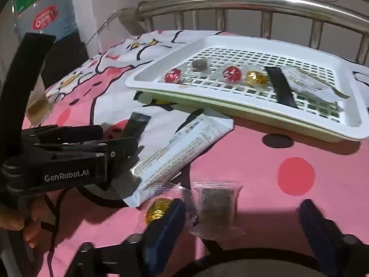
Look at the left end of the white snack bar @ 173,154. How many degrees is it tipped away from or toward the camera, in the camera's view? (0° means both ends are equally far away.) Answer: 16 degrees toward
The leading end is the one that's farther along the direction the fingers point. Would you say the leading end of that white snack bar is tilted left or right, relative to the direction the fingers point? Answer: right
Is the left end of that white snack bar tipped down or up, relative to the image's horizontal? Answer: down
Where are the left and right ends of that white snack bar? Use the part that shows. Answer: 121,198 and 228,113
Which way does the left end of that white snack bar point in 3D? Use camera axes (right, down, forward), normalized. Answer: [-0.76, 0.55, -0.34]
